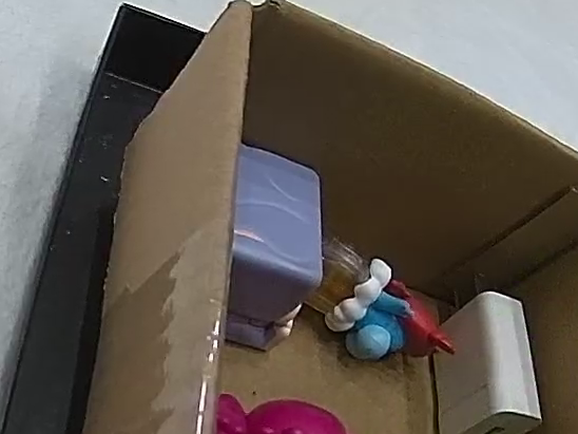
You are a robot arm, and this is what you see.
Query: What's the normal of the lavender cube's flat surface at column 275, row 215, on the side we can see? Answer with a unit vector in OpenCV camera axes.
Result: x=0.54, y=-0.48, z=-0.70
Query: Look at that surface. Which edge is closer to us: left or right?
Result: left
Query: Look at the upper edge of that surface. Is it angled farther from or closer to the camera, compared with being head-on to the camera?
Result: farther
